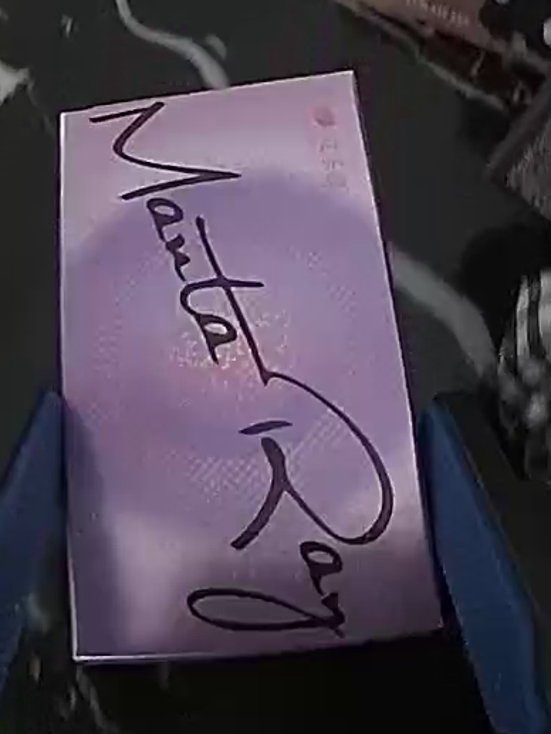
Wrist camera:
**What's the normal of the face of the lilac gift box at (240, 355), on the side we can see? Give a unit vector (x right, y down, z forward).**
[-0.06, -0.27, -0.96]

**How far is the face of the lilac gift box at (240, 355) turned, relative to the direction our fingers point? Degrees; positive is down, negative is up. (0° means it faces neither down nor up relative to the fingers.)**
-43

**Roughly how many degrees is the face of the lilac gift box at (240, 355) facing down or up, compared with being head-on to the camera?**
up by 17 degrees

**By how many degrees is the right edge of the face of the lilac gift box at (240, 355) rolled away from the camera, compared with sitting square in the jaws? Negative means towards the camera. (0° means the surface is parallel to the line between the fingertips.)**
-7

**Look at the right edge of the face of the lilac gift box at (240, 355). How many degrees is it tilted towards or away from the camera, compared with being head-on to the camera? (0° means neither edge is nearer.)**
towards by 6 degrees

